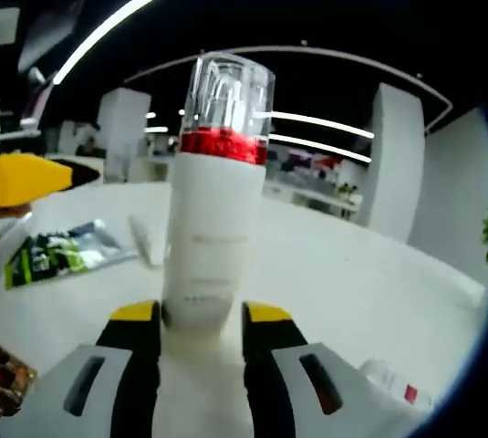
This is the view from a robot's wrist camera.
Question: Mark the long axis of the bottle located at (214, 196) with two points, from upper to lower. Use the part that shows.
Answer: (232, 54) and (192, 338)

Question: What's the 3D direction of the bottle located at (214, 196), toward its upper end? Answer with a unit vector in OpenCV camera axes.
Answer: [0.18, -0.96, -0.22]

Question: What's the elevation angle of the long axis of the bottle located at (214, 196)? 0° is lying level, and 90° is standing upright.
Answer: 87 deg

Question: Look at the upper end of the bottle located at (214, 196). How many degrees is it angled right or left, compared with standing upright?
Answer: Left by 1 deg

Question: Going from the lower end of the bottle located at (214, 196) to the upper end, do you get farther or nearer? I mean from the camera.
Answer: Nearer

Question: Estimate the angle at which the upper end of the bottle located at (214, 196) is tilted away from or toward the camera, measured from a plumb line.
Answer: Away from the camera by 3 deg

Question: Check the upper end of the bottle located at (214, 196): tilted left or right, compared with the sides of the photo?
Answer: Right

